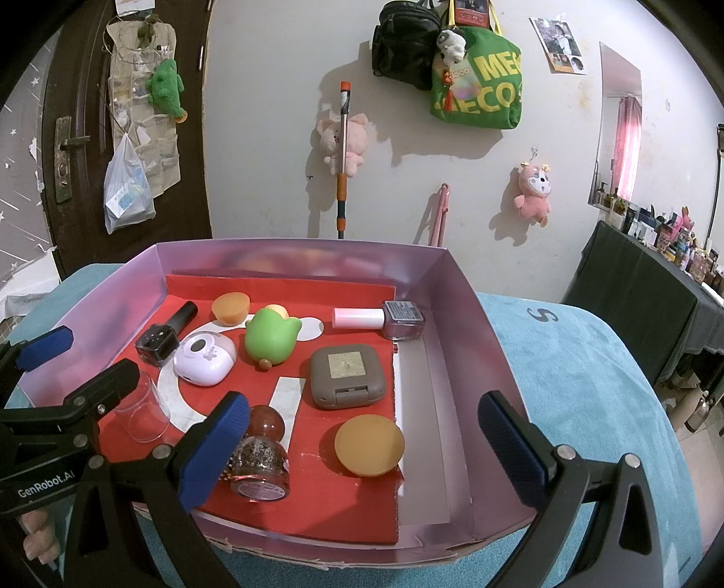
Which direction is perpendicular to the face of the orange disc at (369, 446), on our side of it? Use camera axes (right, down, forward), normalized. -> x=0.00, y=-0.82, z=-0.57
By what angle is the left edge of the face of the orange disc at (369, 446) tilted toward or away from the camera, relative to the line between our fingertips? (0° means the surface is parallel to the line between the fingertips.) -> 0°
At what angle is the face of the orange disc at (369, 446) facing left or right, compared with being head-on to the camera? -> right by 1°
